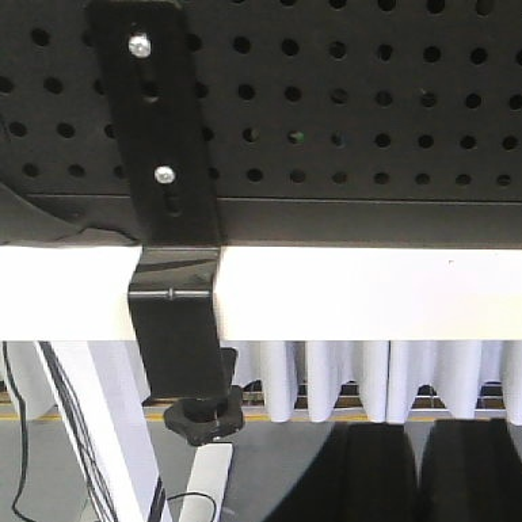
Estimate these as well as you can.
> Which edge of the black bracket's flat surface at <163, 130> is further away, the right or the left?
The left edge
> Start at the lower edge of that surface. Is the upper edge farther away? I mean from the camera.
No
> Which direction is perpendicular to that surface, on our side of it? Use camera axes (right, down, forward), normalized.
(-0.09, 0.55, -0.83)
